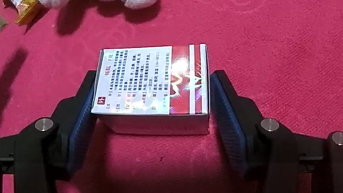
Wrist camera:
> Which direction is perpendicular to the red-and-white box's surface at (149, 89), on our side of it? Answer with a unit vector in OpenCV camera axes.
(-0.11, -0.37, -0.92)
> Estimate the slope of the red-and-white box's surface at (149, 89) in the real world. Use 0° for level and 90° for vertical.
8 deg.
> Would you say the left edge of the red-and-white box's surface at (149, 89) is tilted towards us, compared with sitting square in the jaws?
No.
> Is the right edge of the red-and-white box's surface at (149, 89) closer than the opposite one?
Yes.
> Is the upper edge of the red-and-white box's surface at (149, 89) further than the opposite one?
Yes.
